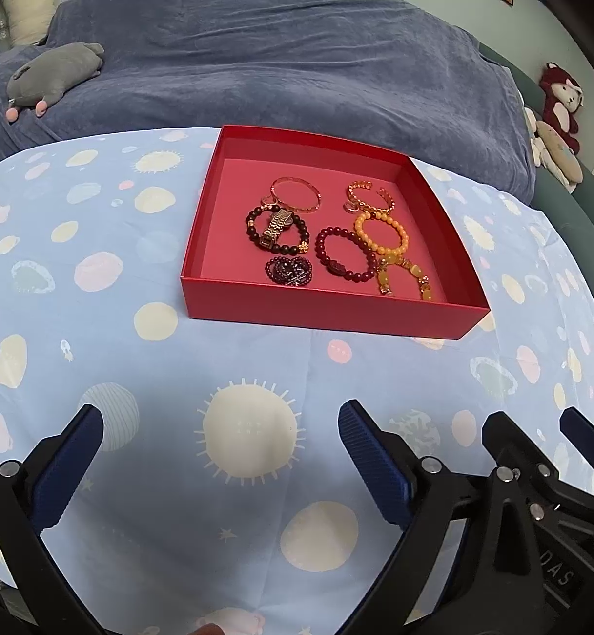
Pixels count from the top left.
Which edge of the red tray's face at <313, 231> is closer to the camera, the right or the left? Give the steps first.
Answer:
Normal (right, down, forward): [0.19, -0.52, -0.83]
Result: the left edge
